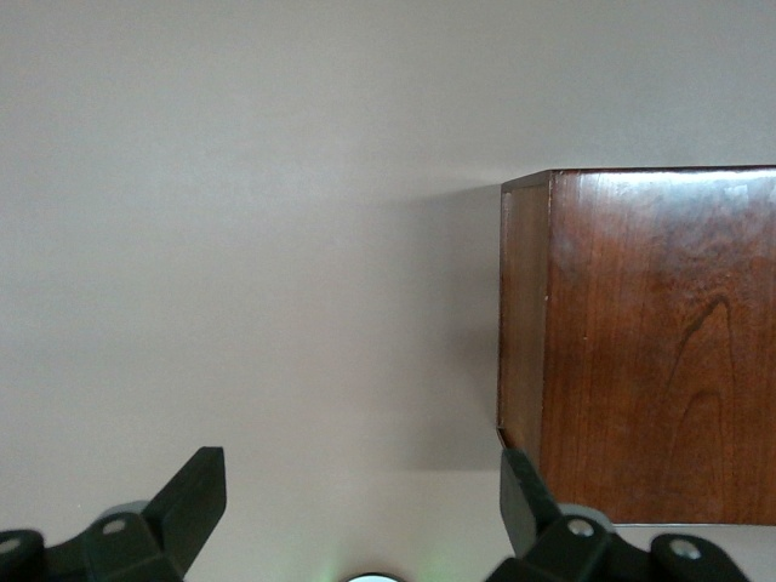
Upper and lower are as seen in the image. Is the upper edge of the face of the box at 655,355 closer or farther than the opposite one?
Closer.
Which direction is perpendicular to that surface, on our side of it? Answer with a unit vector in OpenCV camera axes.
(-0.04, 0.16, -0.99)
